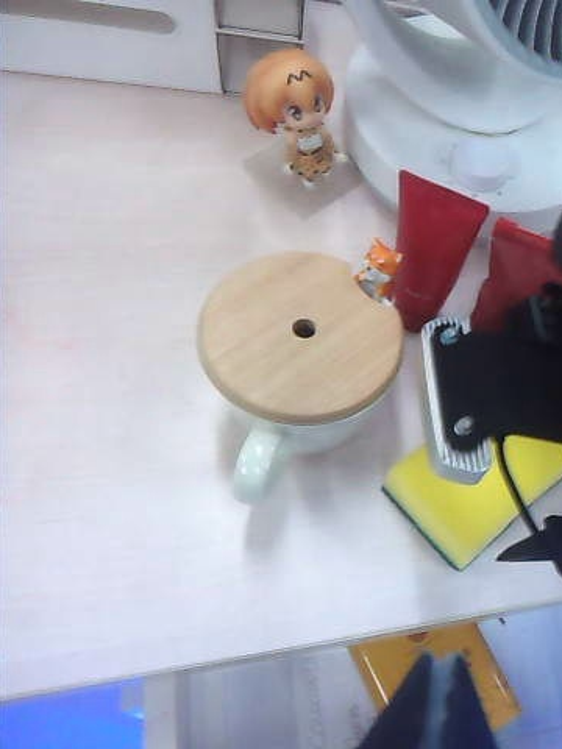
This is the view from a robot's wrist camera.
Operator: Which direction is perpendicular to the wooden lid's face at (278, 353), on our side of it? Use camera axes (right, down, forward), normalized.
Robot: x=-0.01, y=-0.46, z=-0.89
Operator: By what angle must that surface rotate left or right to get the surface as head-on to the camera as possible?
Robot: turn it 1° right
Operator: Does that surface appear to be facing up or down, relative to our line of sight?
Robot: up
